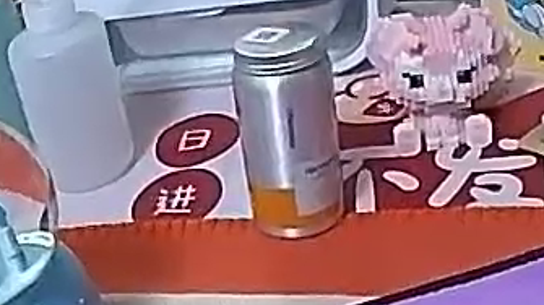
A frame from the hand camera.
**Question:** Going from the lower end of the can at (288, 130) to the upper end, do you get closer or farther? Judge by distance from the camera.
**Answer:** Closer.

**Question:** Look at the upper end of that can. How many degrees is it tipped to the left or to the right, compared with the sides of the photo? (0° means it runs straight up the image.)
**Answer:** To the left by 7 deg.

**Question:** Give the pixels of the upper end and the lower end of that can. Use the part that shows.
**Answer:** (276, 24) and (302, 236)

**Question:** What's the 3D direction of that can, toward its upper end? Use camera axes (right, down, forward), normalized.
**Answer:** x=-0.14, y=-0.90, z=-0.41

